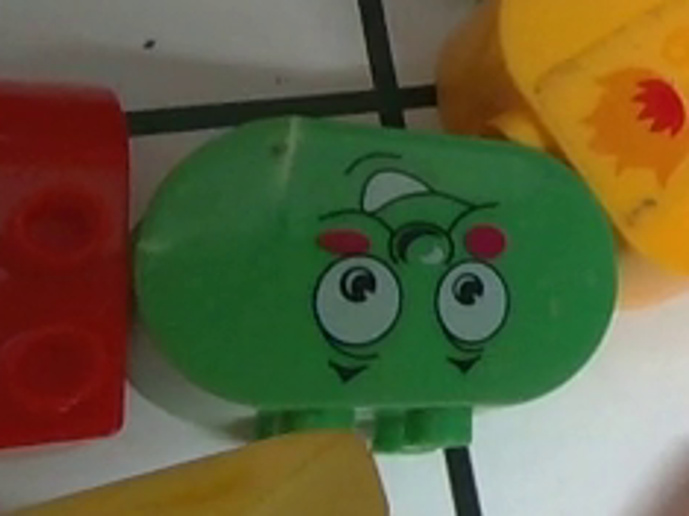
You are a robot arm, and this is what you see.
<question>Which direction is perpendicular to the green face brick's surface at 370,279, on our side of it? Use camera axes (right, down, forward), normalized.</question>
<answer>(0.23, -0.17, -0.96)</answer>
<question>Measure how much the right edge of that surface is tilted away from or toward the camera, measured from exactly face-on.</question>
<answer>away from the camera by 14 deg</answer>
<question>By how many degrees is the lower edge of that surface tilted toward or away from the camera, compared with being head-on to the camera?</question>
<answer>toward the camera by 9 deg</answer>
